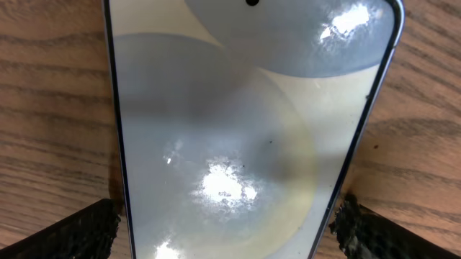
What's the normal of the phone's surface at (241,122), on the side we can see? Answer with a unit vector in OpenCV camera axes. (-0.05, 0.40, -0.91)
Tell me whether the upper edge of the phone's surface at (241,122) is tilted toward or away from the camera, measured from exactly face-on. toward the camera
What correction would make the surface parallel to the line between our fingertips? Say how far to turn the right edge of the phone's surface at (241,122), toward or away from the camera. turn it away from the camera by 3°
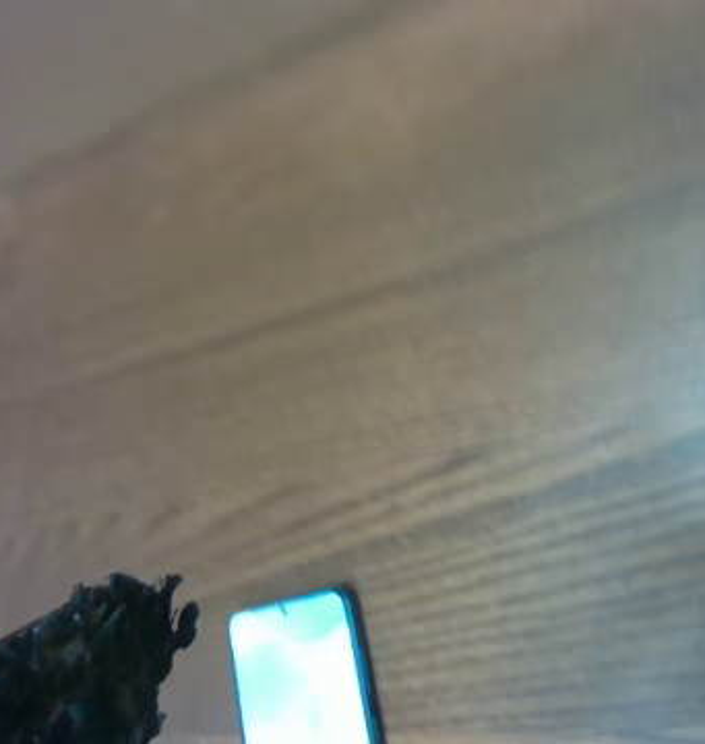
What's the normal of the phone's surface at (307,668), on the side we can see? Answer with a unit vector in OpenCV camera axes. (-0.59, -0.14, -0.80)
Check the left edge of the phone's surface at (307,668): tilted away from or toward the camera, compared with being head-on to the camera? away from the camera
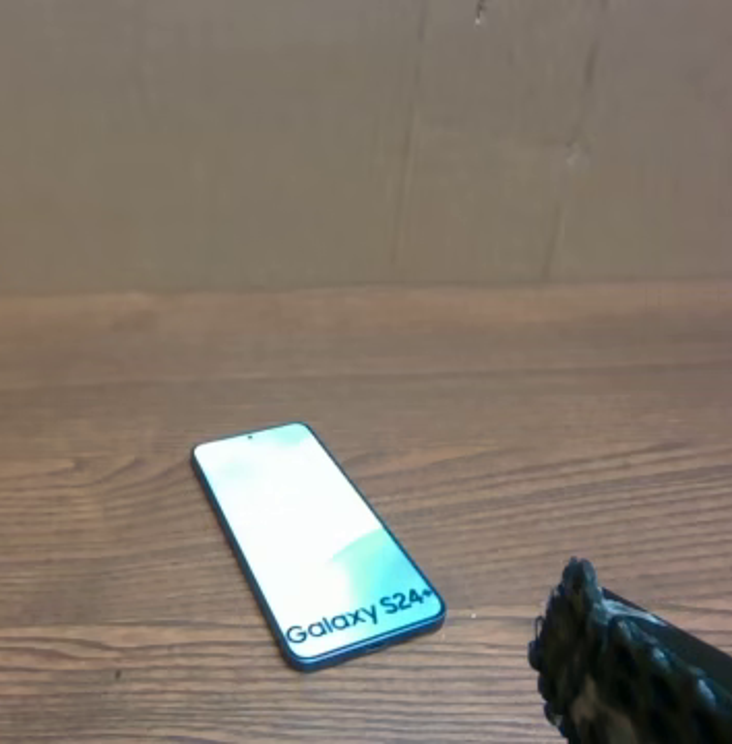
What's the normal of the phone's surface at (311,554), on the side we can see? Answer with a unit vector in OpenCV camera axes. (0.07, -0.86, -0.51)
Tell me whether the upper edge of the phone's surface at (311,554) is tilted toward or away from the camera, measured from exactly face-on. away from the camera
